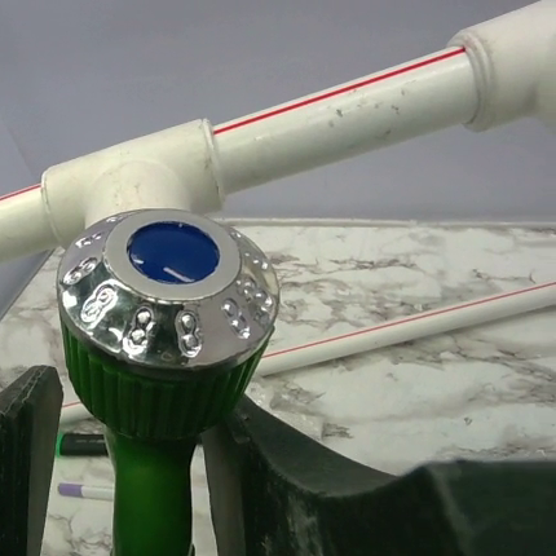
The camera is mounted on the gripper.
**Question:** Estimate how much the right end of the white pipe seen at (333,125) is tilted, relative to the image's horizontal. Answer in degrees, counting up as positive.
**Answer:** 18

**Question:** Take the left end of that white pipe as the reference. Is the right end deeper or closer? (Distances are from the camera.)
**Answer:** Deeper.

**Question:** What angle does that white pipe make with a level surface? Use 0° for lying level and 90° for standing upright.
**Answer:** 0 degrees.

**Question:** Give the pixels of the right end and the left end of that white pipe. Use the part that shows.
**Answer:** (475,78) and (216,164)

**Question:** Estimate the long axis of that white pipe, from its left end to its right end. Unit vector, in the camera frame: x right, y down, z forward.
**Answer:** (0.96, -0.28, 0.08)

